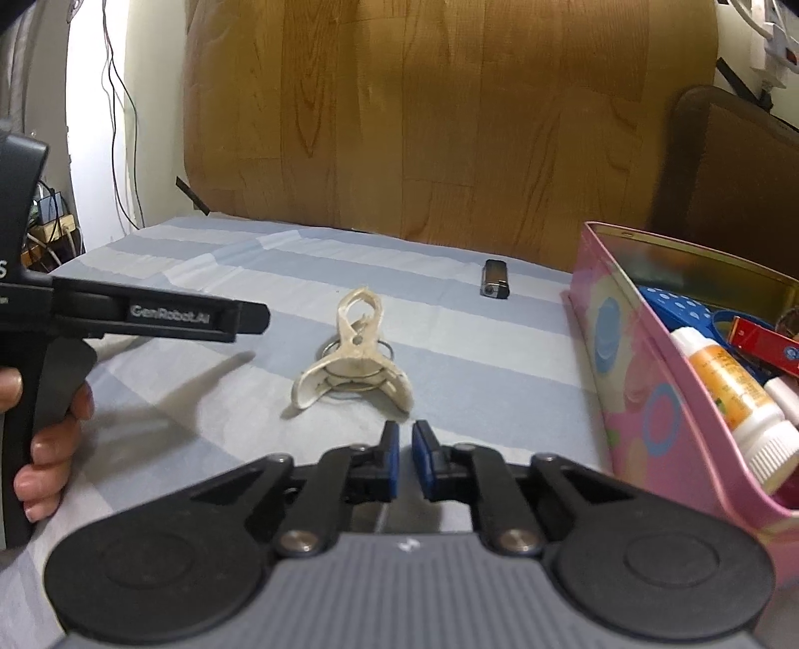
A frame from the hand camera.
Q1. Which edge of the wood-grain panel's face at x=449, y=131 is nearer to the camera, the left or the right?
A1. The right edge.

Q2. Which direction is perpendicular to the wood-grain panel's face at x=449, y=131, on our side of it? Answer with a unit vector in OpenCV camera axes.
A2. (-0.34, 0.53, -0.78)

